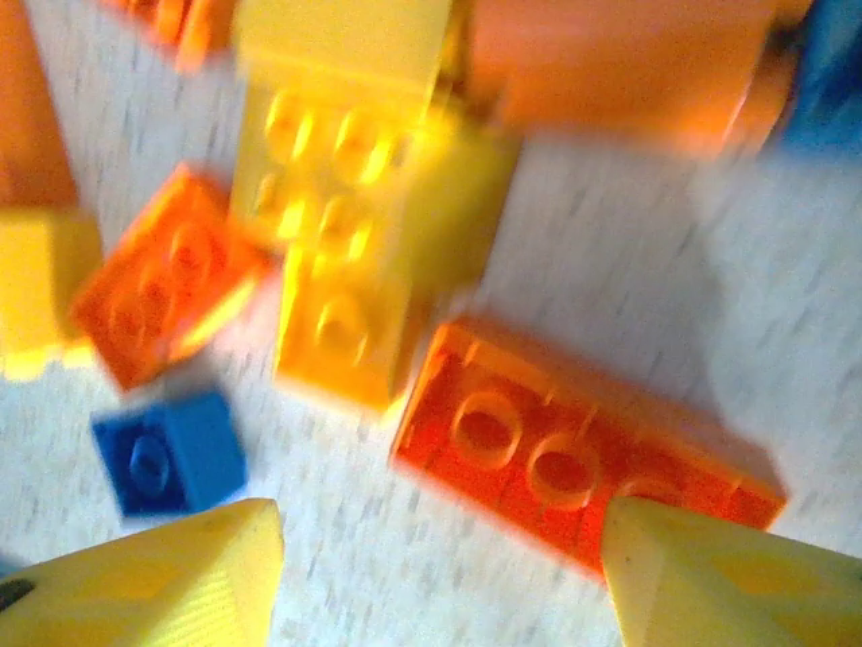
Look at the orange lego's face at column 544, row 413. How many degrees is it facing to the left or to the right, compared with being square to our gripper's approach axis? left by 19°
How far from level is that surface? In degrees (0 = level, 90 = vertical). 4°
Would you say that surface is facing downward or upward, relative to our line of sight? down
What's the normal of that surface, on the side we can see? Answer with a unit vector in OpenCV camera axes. x=-0.32, y=0.22, z=-0.92
